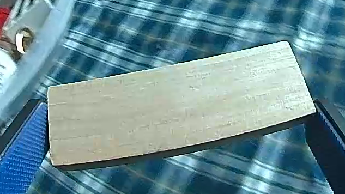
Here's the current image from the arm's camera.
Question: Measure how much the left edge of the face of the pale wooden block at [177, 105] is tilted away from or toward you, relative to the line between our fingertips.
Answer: away from me by 4 degrees

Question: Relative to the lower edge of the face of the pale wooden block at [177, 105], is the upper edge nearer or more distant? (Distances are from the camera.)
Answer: more distant

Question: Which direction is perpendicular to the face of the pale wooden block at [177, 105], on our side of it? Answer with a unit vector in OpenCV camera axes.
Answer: (-0.08, -0.37, -0.93)

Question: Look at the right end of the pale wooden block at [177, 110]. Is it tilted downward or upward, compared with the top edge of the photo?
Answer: upward

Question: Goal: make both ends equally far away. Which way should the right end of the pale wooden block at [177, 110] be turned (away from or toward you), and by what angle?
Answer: turn it toward me by 1 degree

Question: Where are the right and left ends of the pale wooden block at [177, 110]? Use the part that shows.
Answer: [306, 77] and [45, 132]

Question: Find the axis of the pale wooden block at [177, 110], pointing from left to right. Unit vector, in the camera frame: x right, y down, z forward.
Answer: (0.98, -0.21, 0.00)

